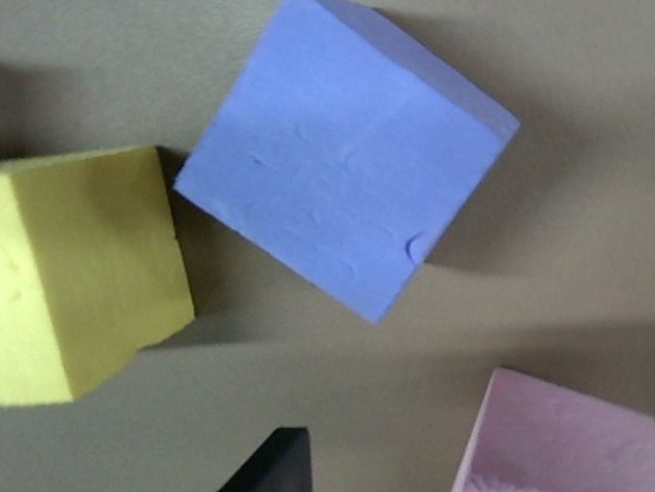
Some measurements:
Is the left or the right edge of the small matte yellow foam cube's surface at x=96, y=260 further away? right
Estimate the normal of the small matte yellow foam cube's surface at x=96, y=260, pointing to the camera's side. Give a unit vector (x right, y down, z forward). x=0.92, y=-0.07, z=-0.39
